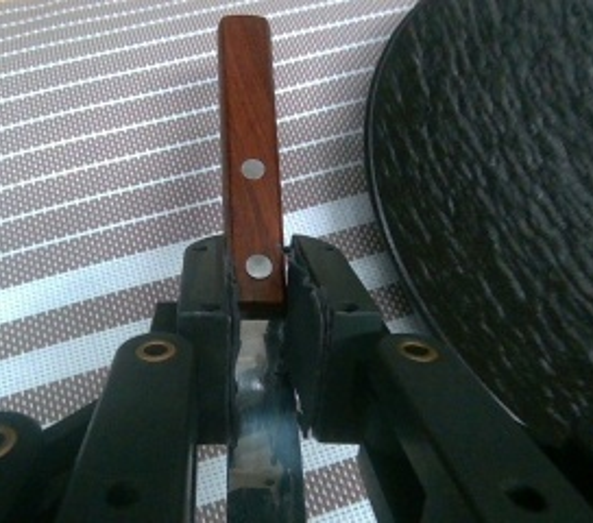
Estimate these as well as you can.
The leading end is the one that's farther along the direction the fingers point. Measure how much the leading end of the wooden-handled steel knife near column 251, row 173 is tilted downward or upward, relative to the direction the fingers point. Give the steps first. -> Ends: upper column 240, row 14; lower column 260, row 317
Axis, lower to upper (right, down, forward): x=-0.09, y=-0.92, z=0.37
Fingers: x=-0.16, y=-0.30, z=0.94
Result: 50° upward
